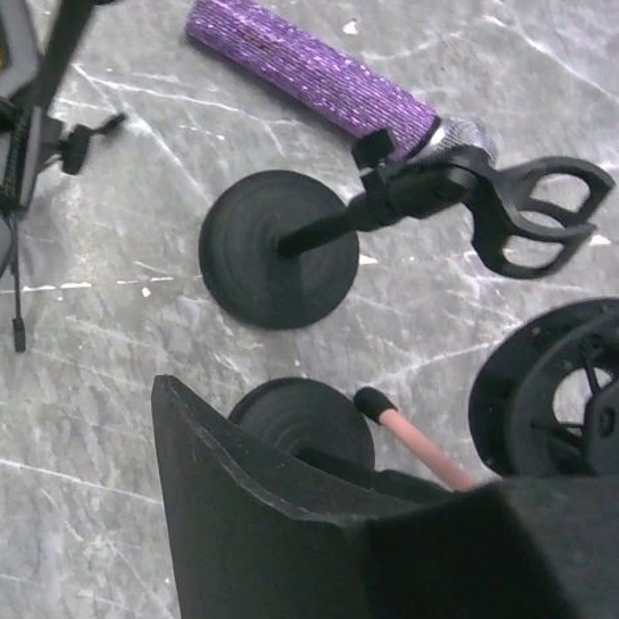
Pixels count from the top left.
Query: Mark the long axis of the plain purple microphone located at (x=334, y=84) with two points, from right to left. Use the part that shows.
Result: (x=492, y=164) and (x=191, y=13)
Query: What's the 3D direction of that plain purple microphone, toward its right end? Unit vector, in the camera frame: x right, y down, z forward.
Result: [0.83, 0.48, 0.28]
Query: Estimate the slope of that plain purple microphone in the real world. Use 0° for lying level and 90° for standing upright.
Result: 6°
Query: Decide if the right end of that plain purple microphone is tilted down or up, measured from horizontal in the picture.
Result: Down
